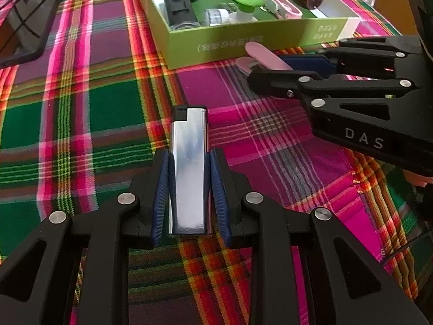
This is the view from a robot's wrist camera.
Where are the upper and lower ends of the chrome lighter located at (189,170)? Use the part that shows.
(188,105) and (189,235)
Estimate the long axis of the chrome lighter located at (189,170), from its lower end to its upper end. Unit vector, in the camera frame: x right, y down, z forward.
(-0.06, -0.95, 0.29)
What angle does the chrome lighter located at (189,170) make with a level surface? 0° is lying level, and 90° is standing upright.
4 degrees
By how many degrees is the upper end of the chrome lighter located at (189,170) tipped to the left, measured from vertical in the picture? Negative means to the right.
0
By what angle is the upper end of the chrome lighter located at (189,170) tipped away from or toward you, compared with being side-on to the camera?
Away by 17 degrees
